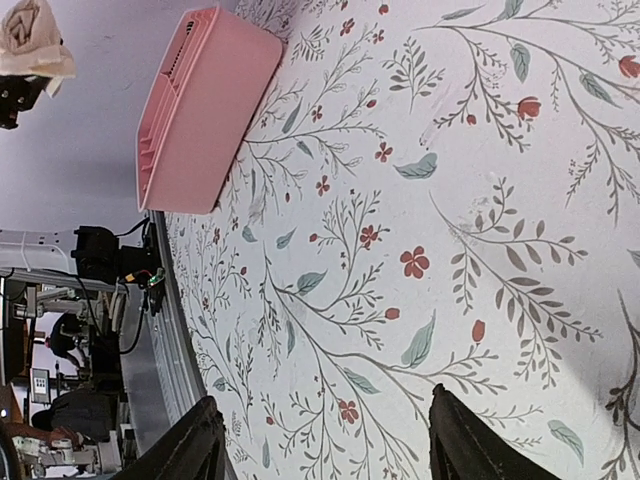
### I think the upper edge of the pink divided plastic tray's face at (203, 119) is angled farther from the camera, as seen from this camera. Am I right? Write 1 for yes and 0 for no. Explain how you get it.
Normal (right, down, forward): x=0.52, y=0.56, z=-0.65
Result: 0

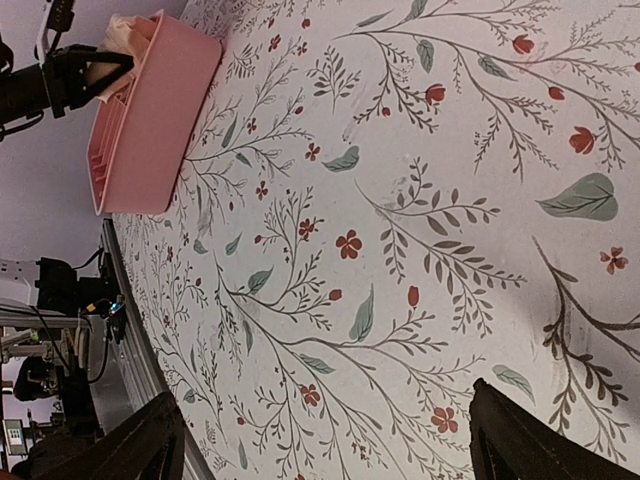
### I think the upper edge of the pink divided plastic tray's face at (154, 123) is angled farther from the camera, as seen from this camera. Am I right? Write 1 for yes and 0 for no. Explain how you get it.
Normal (right, down, forward): x=0.68, y=0.47, z=-0.57
Result: 0

